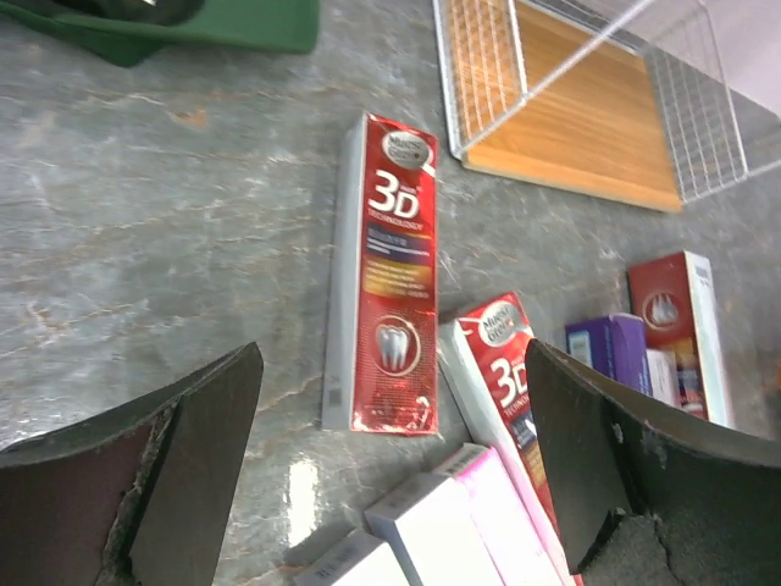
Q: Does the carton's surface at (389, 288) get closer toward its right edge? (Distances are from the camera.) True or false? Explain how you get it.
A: Normal (right, down, forward): x=0.51, y=-0.24, z=-0.83
Result: false
